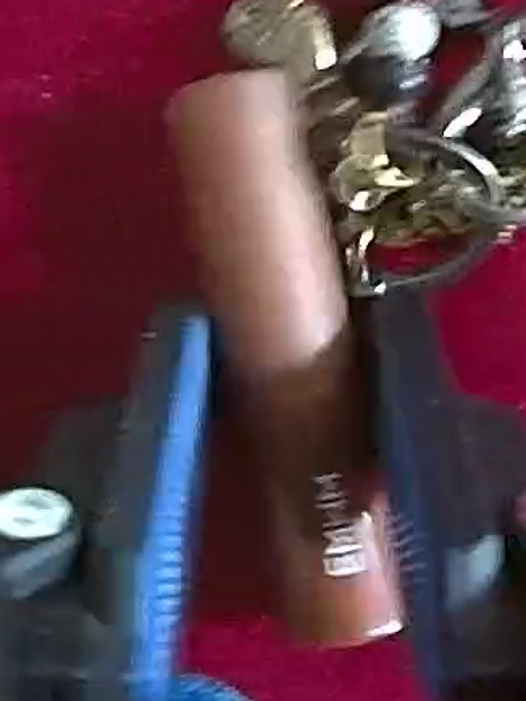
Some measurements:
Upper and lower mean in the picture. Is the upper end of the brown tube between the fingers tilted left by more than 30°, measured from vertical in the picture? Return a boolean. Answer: False
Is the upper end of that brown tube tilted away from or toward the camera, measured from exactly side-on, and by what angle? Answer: Toward the camera by 6°
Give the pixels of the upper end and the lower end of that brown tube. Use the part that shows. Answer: (223, 74) and (358, 643)
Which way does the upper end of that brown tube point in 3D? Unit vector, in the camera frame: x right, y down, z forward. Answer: [-0.22, -0.97, -0.08]
